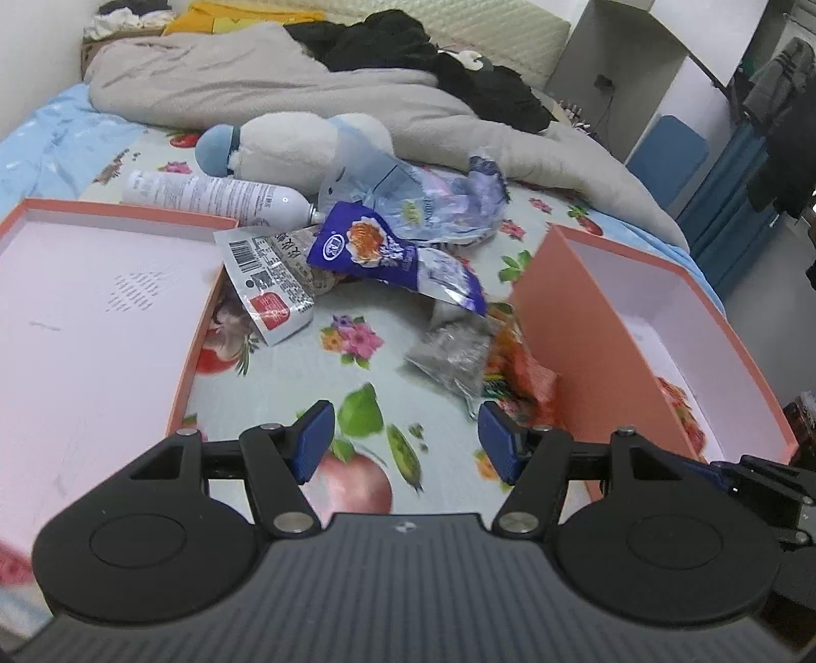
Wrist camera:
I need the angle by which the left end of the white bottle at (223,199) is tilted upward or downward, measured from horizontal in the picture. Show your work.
Ends: left (125,183); right (323,219)
Result: 10 deg up
